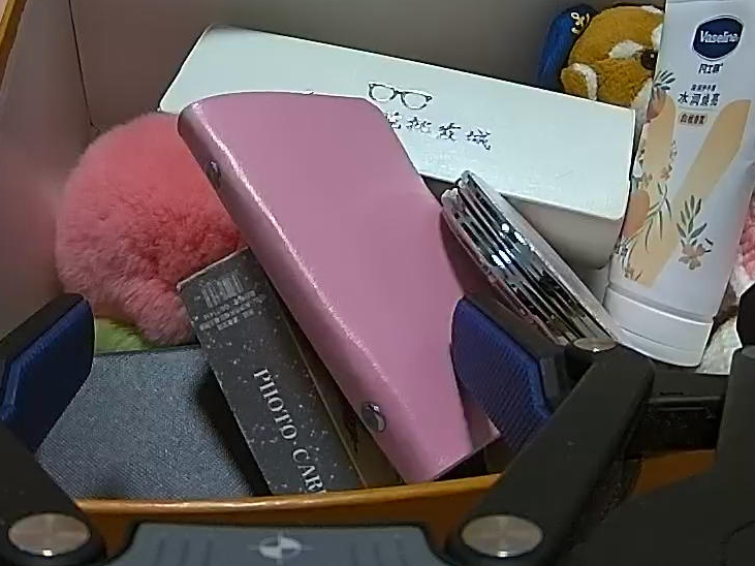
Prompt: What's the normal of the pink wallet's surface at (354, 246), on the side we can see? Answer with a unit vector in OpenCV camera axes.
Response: (0.52, -0.58, -0.63)

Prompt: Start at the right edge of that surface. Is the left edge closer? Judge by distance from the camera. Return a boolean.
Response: True

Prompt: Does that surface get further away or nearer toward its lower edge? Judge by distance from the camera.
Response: Nearer.

